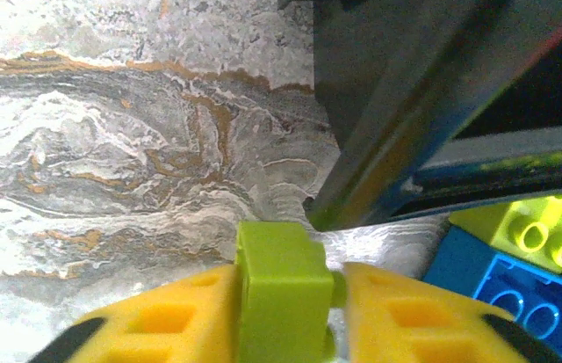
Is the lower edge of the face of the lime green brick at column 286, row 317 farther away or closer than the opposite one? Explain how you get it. Normal (right, down, forward): (0.11, 0.40, -0.91)
Result: farther away
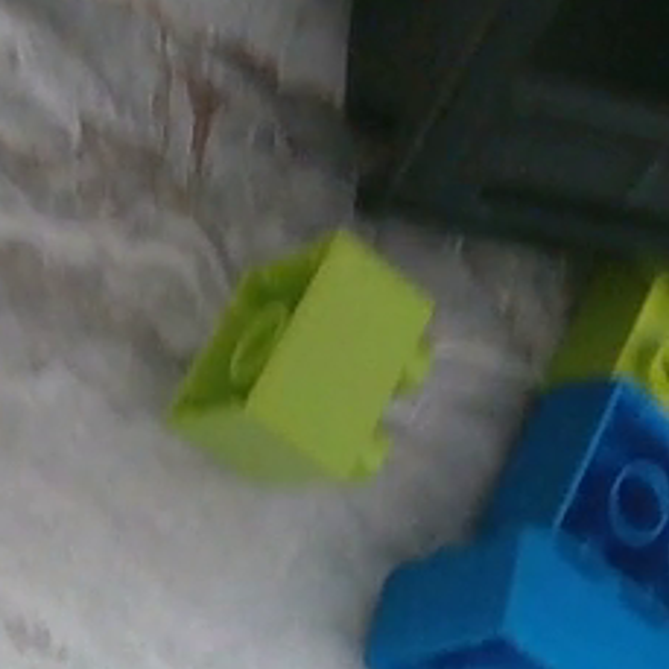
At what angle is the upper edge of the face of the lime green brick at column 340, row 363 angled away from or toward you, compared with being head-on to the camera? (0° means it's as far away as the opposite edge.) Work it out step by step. Normal (right, down, forward): (0.48, -0.10, -0.87)
Result: away from me by 5°
